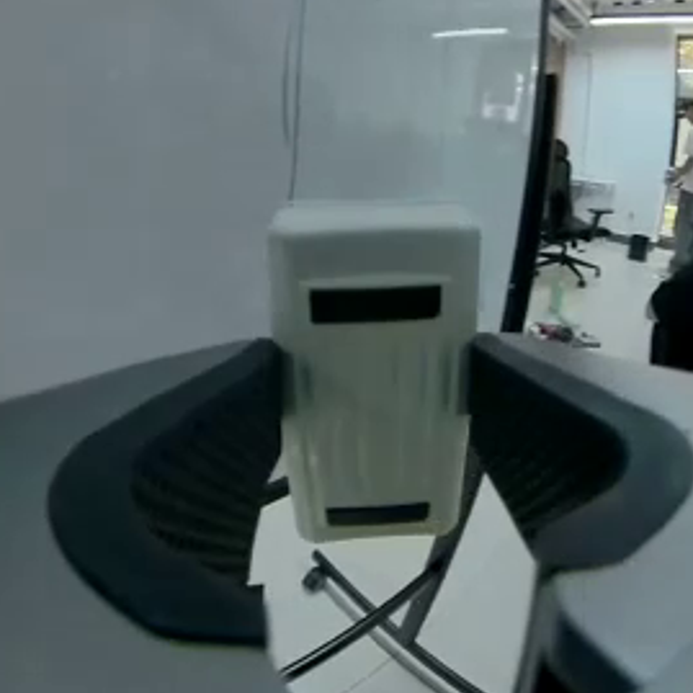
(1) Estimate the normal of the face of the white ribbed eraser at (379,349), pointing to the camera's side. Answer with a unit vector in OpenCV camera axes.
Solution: x=0.00, y=0.50, z=-0.87
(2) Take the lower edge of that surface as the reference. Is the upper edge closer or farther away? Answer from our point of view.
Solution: closer
